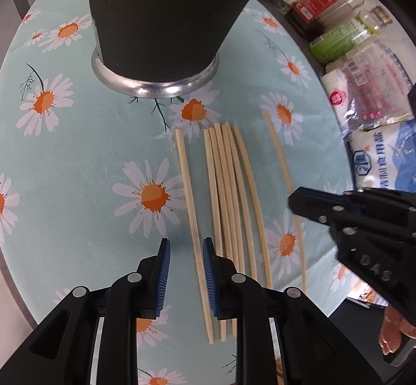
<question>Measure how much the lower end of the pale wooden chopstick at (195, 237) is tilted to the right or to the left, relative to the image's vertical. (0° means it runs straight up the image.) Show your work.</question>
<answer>Ends: lower (212, 344); upper (178, 129)
Result: 9° to the right.</answer>
